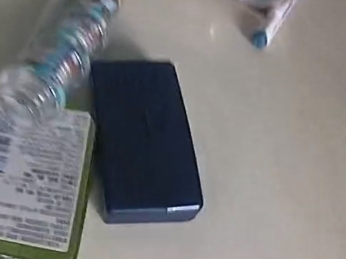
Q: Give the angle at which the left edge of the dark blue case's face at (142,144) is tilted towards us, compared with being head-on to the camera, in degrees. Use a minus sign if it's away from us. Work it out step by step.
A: Normal (right, down, forward): (0.25, -0.49, -0.83)
Result: 12
